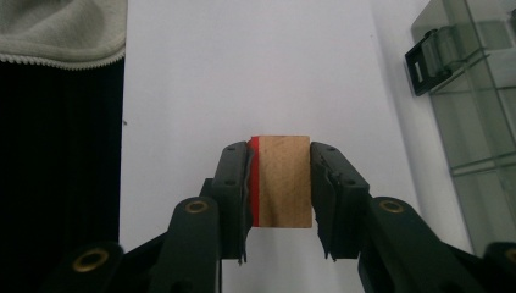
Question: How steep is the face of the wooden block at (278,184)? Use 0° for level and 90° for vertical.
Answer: 20°

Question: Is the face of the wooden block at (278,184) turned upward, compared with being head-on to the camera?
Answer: no

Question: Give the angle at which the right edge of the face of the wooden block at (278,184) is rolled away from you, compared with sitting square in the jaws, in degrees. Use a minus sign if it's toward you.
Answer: -1

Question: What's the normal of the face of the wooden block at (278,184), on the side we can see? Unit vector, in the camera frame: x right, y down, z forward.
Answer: x=0.00, y=0.09, z=-1.00

